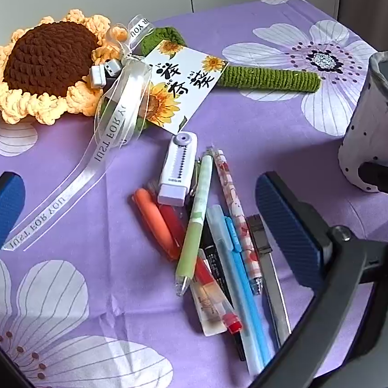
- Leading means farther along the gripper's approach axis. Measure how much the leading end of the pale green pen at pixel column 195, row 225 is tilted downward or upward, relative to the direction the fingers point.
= 14° upward
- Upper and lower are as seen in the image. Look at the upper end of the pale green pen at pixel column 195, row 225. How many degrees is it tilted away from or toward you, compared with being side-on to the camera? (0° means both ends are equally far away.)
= 37° away from me
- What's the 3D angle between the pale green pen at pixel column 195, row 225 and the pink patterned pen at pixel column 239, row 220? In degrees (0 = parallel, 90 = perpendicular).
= 23°
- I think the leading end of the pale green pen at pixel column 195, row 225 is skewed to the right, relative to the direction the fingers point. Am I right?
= yes
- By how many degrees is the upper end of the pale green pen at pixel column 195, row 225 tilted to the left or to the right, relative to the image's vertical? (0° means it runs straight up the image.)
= 12° to the right
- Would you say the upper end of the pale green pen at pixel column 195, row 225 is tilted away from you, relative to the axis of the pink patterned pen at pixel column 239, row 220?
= yes
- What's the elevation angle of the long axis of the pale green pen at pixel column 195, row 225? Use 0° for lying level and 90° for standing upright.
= 12°
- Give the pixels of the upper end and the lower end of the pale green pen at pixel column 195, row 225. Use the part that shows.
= column 208, row 153 and column 178, row 295
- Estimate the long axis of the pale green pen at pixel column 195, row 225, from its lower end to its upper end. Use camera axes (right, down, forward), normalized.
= (0.15, -0.74, 0.66)
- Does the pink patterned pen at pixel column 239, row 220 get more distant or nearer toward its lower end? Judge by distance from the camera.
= nearer
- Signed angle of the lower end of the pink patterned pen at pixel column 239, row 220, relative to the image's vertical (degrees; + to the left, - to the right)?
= -17
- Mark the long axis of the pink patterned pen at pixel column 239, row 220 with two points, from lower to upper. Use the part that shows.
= column 260, row 293 and column 214, row 145
